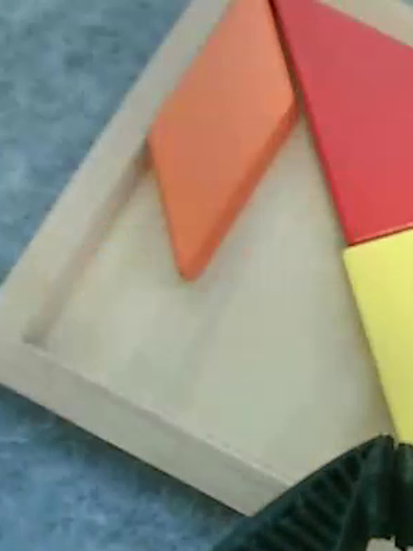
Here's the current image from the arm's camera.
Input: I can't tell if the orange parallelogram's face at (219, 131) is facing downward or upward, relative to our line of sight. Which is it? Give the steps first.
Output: Normal (right, down, forward): x=-0.31, y=-0.25, z=-0.92
Result: up
